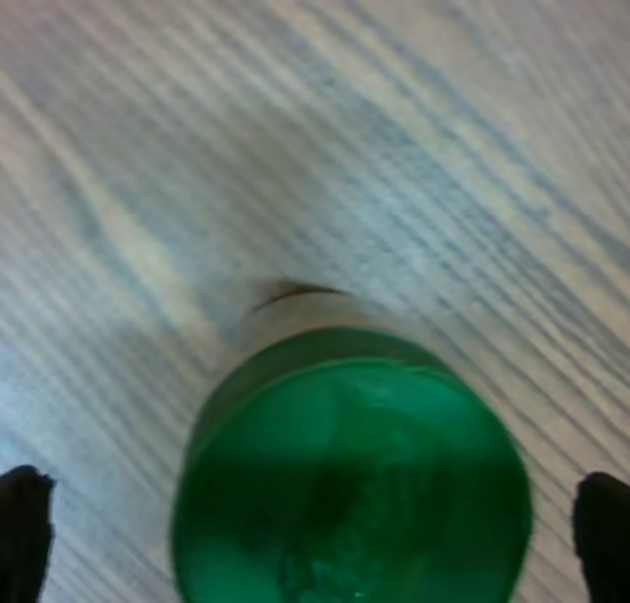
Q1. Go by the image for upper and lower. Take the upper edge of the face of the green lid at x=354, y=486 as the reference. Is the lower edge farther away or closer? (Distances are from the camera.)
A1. Farther away

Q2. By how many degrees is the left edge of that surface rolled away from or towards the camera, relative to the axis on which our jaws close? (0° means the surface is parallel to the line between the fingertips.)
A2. Towards by 5 deg

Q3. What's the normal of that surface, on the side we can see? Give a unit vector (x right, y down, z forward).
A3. (0.06, 0.08, -0.99)

